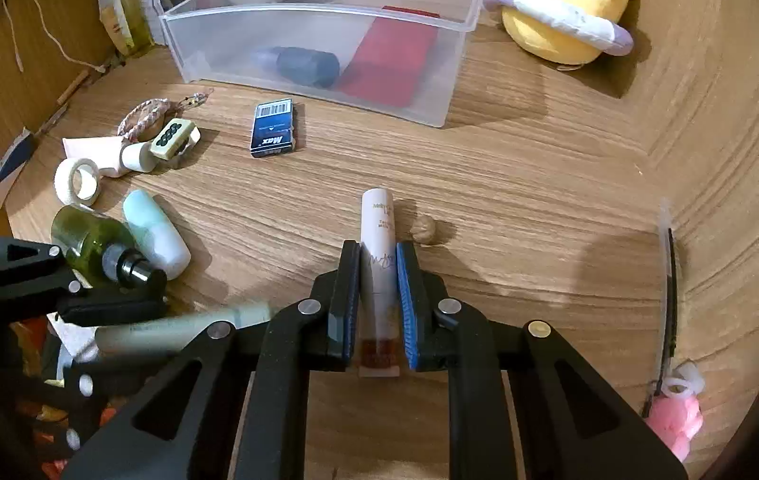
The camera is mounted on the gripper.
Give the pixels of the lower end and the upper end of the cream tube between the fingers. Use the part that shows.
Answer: <381, 377> and <375, 188>
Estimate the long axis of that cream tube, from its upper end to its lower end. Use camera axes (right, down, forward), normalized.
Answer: x=0.04, y=0.90, z=-0.44
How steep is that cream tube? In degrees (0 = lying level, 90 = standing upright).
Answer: 0 degrees
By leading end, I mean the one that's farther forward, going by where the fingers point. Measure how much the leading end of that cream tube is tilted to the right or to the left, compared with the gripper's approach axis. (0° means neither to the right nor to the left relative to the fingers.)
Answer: left by 2 degrees
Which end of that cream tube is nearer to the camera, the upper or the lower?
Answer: lower
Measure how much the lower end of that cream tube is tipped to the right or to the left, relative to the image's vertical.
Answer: right by 2 degrees
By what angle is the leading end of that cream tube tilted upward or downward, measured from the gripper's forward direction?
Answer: up by 37 degrees
